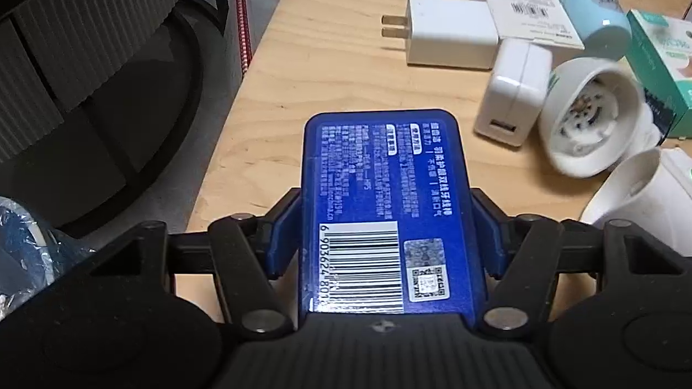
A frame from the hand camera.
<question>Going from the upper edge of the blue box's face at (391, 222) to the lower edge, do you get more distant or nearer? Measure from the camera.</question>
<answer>Nearer.</answer>
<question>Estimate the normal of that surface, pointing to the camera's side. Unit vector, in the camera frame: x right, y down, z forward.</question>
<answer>x=-0.09, y=-0.47, z=-0.88</answer>
